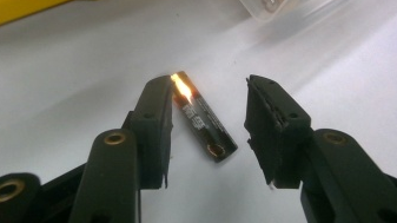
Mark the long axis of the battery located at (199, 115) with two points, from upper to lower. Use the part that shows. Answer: (173, 74) and (225, 158)
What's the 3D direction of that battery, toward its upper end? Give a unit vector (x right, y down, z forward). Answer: x=-0.52, y=-0.84, z=0.12
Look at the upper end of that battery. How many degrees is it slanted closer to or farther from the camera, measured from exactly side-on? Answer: farther by 7°
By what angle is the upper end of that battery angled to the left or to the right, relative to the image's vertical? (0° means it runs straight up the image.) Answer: left by 32°
